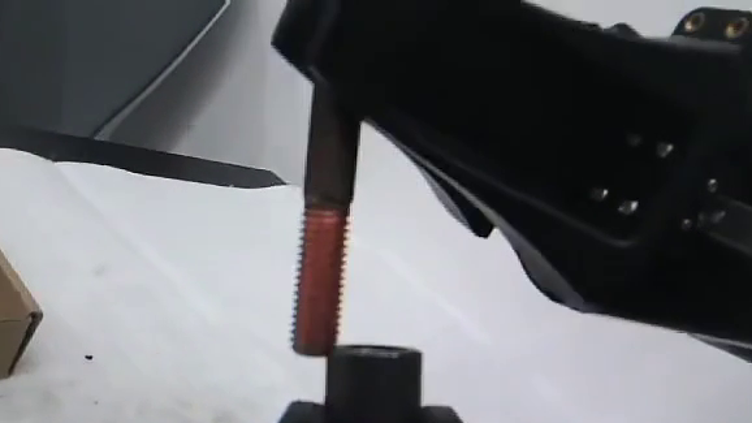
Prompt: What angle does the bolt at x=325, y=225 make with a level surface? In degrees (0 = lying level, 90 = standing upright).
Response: 62 degrees

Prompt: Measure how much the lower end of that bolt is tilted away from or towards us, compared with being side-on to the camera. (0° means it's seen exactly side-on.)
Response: 2 degrees away from us

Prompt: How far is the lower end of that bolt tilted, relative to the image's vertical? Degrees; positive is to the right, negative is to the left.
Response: -6

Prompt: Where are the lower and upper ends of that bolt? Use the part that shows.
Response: x=312, y=355 and x=339, y=89

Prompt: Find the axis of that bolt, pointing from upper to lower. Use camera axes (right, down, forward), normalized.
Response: (-0.11, 0.99, 0.01)

